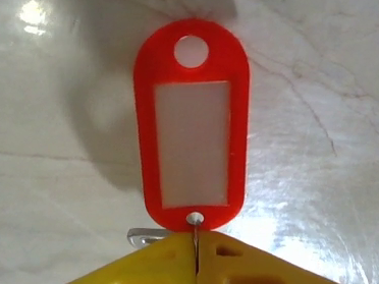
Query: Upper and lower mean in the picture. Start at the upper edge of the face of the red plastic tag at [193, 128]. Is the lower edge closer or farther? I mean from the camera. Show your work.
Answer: Normal (right, down, forward): [0.03, 0.63, -0.78]
Result: farther
